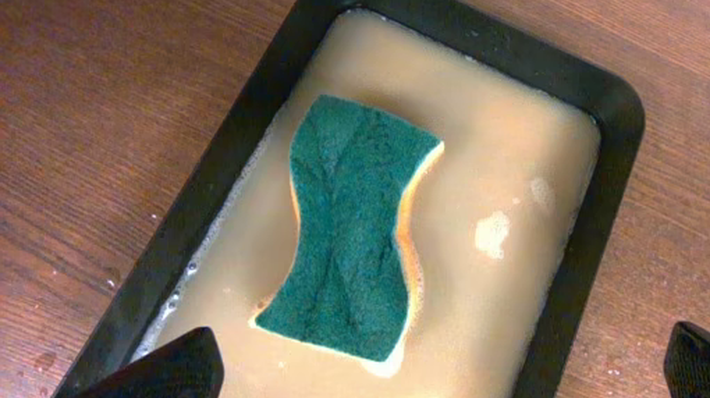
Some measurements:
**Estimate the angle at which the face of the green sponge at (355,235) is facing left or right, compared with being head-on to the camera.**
3 deg left

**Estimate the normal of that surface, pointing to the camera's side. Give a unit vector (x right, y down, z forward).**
[-0.05, -0.22, -0.98]

